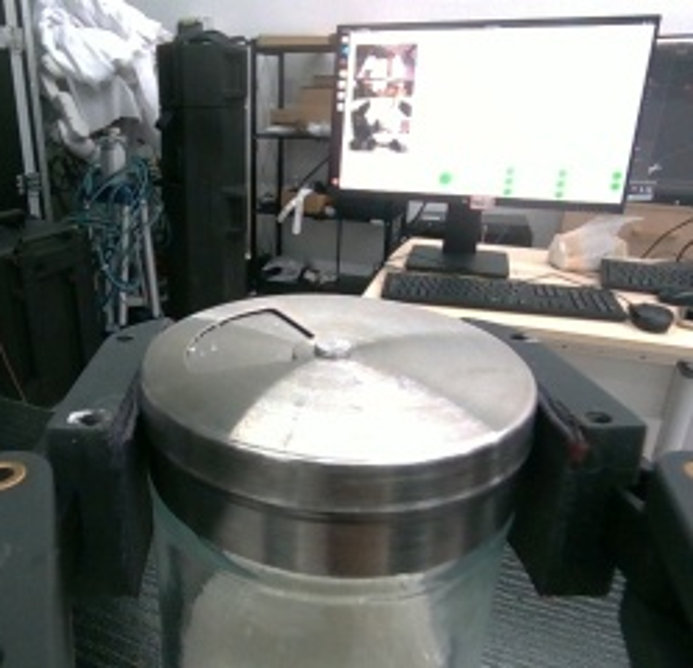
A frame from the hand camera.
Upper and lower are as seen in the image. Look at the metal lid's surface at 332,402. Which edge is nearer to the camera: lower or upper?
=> The lower edge
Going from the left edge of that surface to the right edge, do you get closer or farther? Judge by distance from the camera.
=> Farther
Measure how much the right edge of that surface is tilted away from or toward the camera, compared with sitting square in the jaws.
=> Away from the camera by 1°
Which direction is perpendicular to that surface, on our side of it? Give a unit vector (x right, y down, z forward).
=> (0.08, -0.90, -0.43)
